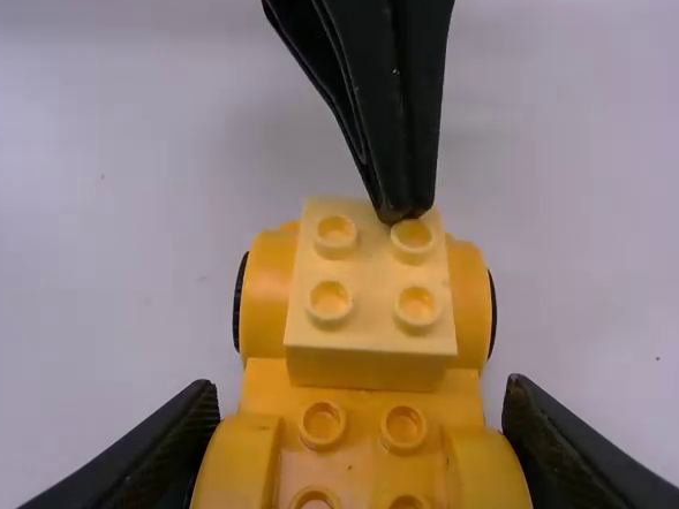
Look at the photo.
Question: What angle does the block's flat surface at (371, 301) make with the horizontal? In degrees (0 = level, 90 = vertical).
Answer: 11°

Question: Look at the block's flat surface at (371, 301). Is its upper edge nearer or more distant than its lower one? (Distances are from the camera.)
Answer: more distant

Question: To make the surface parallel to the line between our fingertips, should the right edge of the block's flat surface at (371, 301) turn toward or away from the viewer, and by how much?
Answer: turn it 2° toward the viewer

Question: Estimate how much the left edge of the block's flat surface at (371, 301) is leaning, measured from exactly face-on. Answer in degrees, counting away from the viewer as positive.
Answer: -4

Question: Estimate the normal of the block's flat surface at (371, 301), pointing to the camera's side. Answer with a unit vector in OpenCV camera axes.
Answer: (0.00, -0.46, -0.89)

